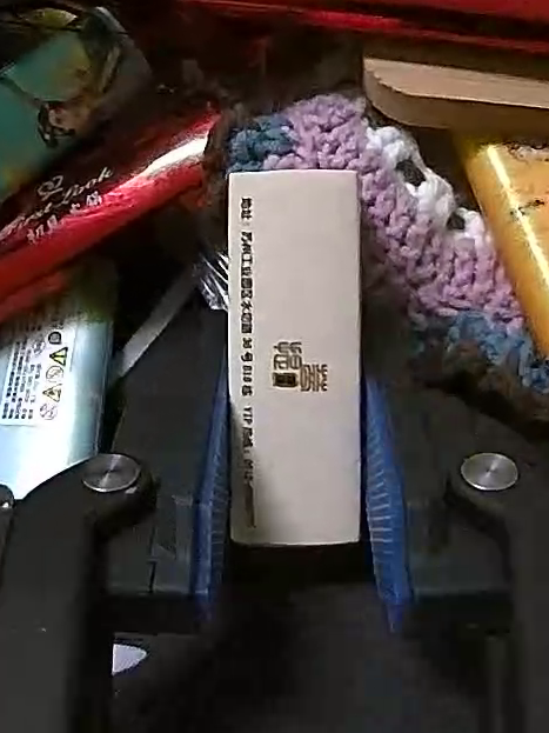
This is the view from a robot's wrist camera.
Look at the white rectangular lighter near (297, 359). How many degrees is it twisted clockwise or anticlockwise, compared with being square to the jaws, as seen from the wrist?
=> 1° clockwise
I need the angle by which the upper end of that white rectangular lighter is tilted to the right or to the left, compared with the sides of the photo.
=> 1° right
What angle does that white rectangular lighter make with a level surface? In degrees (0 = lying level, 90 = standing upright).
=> 21°
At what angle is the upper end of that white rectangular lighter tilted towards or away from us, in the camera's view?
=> 1° towards
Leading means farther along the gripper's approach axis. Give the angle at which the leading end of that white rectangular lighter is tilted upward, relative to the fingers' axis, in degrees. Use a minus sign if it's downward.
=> 60
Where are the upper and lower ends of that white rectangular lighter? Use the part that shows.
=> (299, 170) and (295, 546)
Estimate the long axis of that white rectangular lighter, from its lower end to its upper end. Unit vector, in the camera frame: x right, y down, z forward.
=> [0.01, -1.00, -0.03]
